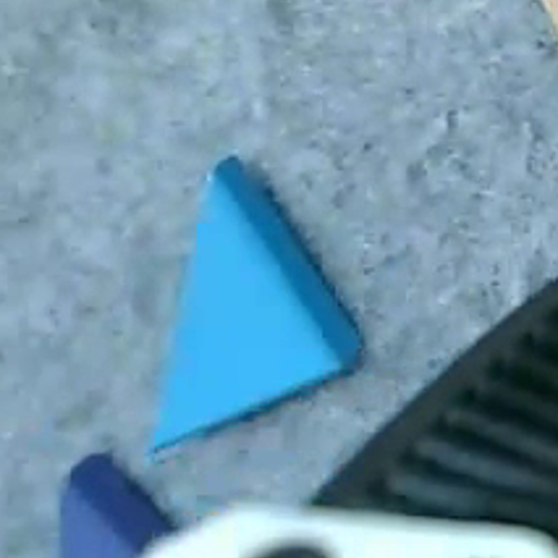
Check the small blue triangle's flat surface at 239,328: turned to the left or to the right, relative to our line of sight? to the left
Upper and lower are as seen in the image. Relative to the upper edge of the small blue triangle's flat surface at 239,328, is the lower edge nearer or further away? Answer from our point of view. further away
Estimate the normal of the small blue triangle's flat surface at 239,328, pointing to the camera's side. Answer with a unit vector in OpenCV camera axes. (-0.47, 0.39, -0.79)
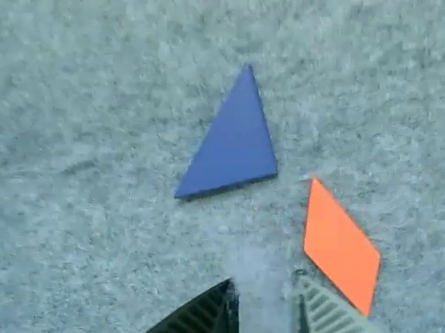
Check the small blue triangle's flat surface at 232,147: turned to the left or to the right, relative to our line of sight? to the left
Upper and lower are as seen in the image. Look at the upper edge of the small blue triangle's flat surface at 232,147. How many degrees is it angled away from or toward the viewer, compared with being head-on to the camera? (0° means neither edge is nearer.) toward the viewer by 9 deg
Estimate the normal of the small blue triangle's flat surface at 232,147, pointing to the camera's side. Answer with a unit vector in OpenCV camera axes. (-0.17, 0.20, -0.97)
